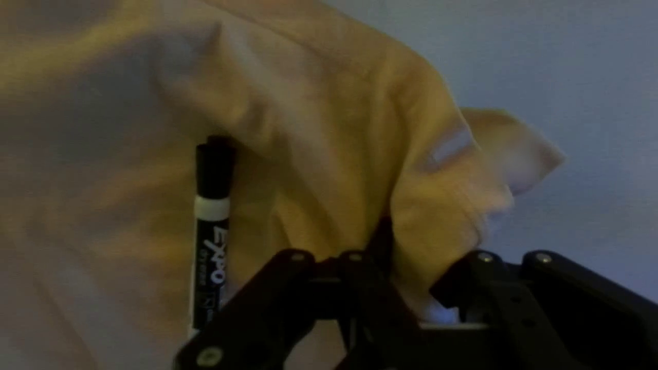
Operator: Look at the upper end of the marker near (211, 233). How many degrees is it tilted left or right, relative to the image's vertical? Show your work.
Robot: Ends: upper (218, 136); lower (203, 336)
Result: 4° right.
